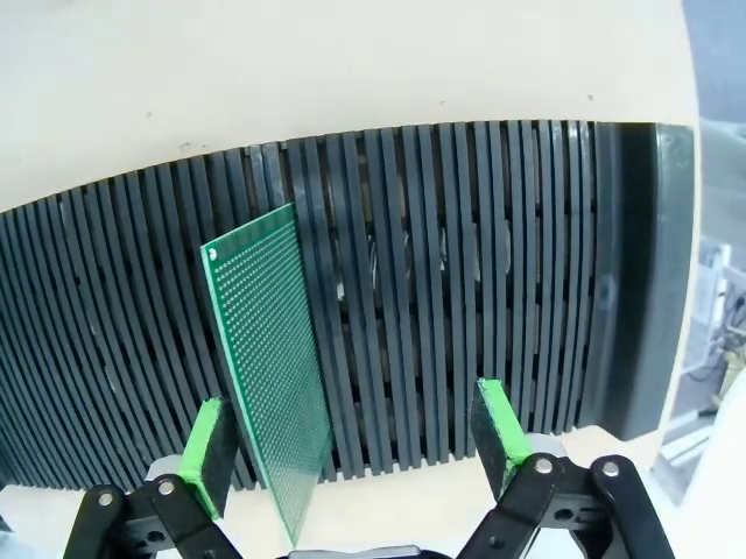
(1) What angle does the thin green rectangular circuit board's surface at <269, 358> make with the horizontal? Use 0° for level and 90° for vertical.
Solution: 77 degrees.
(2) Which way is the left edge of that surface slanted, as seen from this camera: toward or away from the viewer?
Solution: Toward the viewer.
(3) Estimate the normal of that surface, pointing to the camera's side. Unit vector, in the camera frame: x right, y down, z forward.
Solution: [0.99, -0.06, -0.13]
